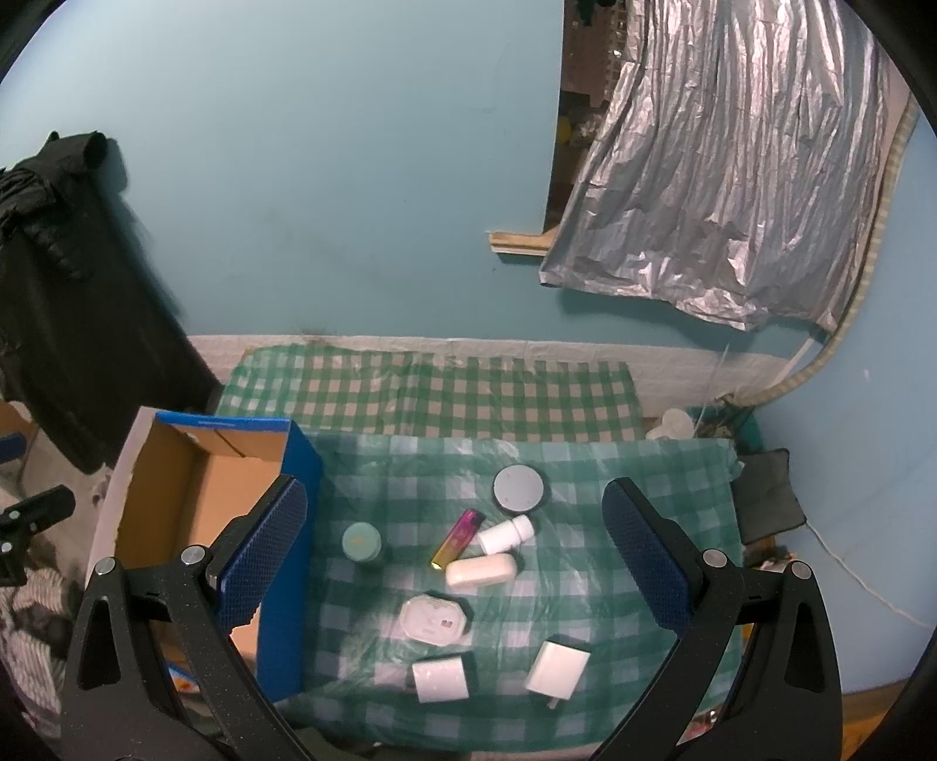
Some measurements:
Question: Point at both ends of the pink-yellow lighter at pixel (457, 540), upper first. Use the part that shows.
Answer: (477, 510) and (435, 570)

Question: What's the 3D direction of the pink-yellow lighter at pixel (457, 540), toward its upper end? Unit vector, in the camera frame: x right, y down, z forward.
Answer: [0.53, -0.68, 0.50]

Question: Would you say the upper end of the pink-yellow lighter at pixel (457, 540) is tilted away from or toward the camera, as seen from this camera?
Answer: away from the camera

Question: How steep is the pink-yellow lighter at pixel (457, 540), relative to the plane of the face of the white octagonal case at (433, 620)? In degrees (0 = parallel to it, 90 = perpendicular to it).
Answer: 0 deg

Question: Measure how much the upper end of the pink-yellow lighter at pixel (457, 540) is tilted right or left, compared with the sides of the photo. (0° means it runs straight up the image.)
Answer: 35 deg right

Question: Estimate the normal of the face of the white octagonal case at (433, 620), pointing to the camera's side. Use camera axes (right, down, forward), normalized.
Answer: [0.01, -0.58, -0.81]

